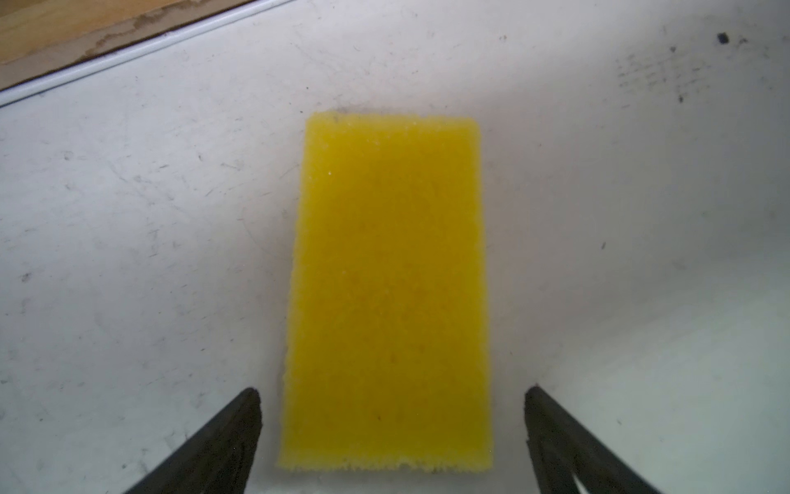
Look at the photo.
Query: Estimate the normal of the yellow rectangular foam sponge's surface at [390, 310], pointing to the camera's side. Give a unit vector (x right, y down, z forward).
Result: (0.03, -0.16, -0.99)
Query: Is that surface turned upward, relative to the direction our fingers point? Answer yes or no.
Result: yes
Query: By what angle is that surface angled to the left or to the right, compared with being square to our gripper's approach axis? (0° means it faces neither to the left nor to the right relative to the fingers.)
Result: right by 1 degree
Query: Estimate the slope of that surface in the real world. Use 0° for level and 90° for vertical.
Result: 0 degrees
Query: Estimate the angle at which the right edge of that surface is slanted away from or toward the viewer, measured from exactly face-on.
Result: away by 1 degree
